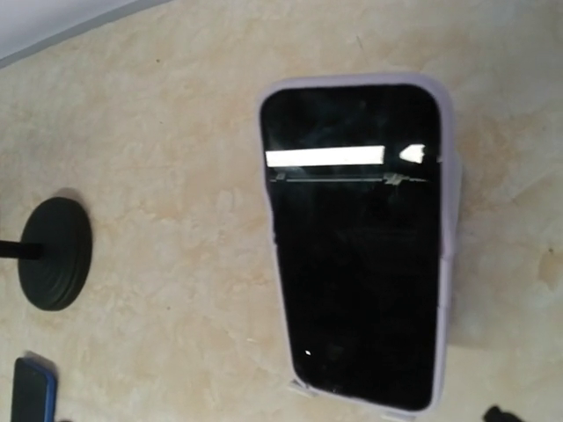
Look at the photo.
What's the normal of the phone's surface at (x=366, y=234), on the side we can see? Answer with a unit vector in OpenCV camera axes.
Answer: x=-0.48, y=0.36, z=-0.80
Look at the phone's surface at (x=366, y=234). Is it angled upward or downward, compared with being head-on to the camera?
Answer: downward
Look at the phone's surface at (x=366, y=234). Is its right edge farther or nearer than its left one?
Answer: nearer
